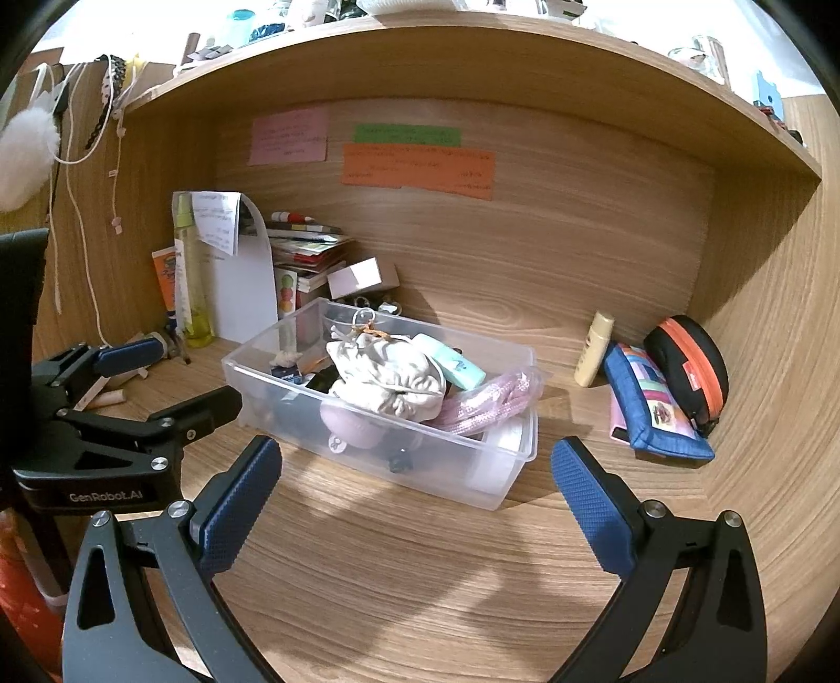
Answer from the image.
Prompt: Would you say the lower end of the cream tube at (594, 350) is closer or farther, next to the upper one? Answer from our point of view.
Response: farther

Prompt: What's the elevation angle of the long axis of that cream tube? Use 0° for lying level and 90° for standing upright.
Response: 88°

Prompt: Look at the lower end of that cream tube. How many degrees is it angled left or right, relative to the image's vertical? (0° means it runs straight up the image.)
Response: left by 21°

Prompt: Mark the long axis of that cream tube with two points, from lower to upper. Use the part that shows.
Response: (580, 385) and (606, 314)

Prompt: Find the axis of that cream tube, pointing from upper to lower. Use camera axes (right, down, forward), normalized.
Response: x=-0.09, y=0.86, z=0.49

